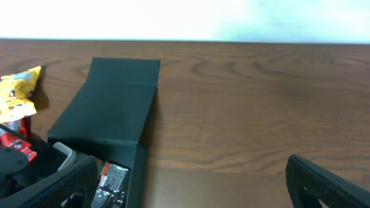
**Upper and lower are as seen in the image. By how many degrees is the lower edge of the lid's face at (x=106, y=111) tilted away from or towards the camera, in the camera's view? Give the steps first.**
Normal (right, down, forward): [-0.03, -0.70, -0.71]
Result: 45 degrees towards

